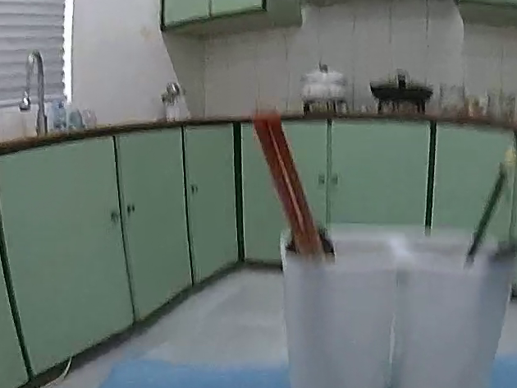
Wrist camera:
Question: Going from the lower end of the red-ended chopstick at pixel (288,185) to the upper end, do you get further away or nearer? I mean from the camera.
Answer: Nearer.

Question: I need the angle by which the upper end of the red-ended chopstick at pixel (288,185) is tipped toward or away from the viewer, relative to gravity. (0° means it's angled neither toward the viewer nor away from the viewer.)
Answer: 25° toward.

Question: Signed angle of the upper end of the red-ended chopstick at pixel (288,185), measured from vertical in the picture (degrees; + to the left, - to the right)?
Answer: 18

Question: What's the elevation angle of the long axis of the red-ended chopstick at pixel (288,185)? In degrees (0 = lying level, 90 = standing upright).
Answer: 61°.

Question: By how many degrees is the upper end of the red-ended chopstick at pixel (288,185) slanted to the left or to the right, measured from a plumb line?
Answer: 15° left.

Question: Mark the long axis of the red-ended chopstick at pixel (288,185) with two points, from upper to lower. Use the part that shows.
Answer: (264,112) and (312,259)

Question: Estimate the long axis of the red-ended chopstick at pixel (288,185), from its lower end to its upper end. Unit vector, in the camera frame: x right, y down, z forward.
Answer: [-0.31, -0.81, -0.50]

